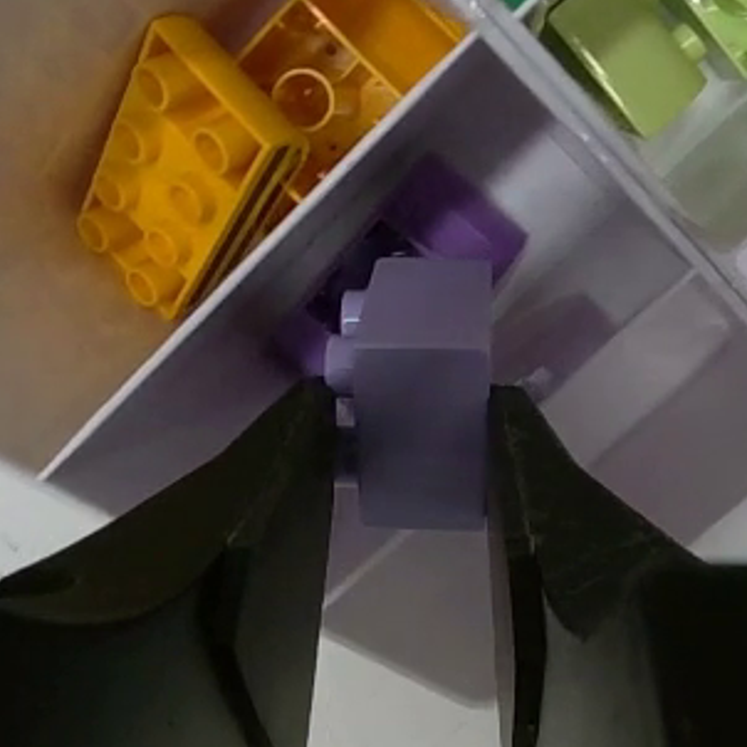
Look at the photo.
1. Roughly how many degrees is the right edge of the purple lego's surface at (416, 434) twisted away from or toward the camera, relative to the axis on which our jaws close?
0°.
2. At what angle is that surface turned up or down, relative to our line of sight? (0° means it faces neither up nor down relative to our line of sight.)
Down by 31°.
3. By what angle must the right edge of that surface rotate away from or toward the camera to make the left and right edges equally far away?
Turn it away from the camera by 3°.
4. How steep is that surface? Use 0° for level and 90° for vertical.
11°.
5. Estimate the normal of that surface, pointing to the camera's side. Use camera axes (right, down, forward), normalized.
(-0.08, 0.46, -0.89)
